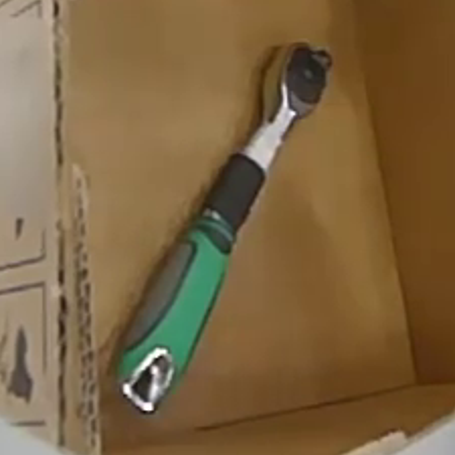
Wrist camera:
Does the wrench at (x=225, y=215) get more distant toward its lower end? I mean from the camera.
No.
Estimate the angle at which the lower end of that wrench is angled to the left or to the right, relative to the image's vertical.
28° left.
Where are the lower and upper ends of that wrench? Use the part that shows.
(x=124, y=403) and (x=317, y=44)
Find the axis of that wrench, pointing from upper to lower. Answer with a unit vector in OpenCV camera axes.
(-0.42, 0.75, -0.50)
